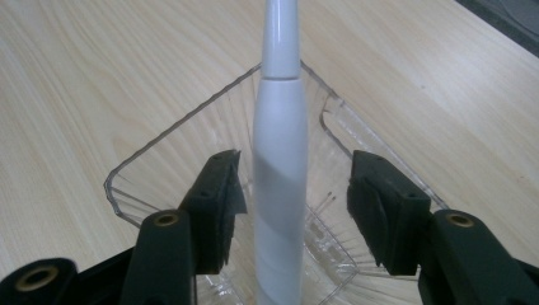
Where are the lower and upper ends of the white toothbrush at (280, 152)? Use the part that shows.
(280, 304) and (280, 0)
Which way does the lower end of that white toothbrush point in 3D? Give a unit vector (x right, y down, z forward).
(0.01, 0.96, 0.29)
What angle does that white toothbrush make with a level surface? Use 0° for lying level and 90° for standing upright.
39 deg
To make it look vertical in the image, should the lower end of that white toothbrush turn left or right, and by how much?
0 deg
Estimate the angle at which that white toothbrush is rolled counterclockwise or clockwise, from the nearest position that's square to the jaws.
Counterclockwise by 1 deg
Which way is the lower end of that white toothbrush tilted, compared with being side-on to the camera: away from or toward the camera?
Away from the camera
